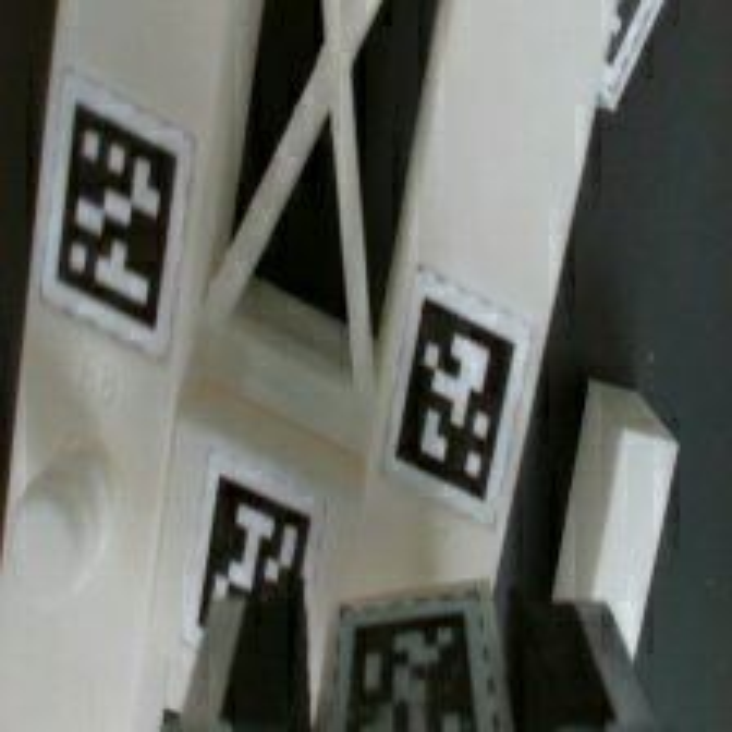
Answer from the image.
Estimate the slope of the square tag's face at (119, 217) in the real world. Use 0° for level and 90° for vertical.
5 degrees
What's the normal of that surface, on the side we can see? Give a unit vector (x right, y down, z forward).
(0.00, 0.22, -0.98)
